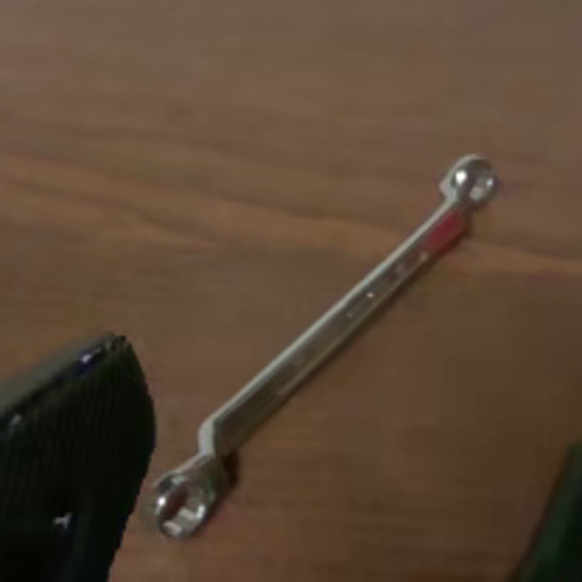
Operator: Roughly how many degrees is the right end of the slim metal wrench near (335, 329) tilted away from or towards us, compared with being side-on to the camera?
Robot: 31° away from us
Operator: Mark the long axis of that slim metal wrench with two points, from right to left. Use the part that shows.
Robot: (498, 172) and (143, 514)
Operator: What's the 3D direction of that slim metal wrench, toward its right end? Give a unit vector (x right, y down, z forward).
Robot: x=0.66, y=-0.57, z=0.49
